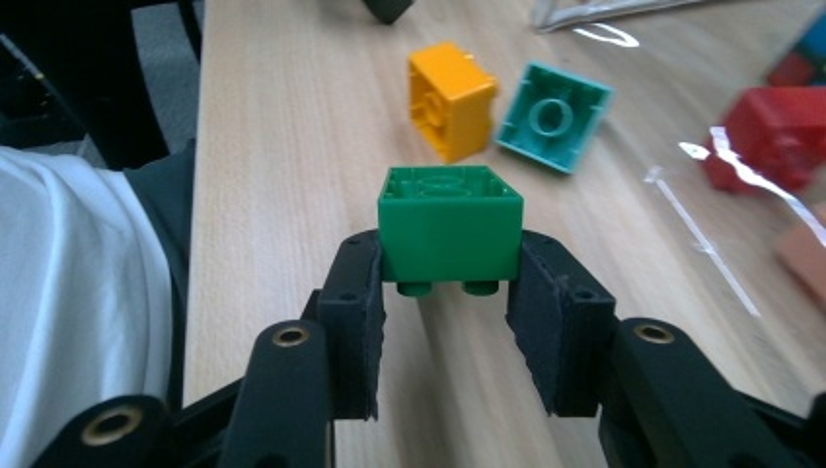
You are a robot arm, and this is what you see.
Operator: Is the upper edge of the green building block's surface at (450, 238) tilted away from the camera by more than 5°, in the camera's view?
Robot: No
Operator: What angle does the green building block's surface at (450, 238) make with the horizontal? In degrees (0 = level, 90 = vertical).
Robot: 51°
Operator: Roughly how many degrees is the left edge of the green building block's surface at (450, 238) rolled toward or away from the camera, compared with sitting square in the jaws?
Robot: 0°
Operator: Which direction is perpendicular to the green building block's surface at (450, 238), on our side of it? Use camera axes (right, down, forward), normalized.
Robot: [0.00, 0.29, -0.96]
